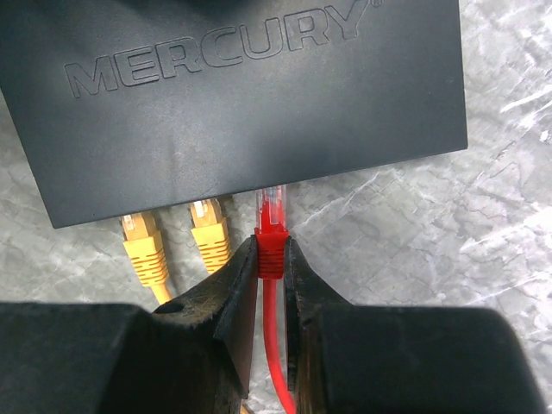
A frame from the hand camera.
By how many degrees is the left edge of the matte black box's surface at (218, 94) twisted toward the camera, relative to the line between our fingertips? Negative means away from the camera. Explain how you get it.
Normal (right, down, forward): [-0.02, 0.25, -0.97]
Line between the fingertips: [1.00, 0.00, -0.03]
Result: 1
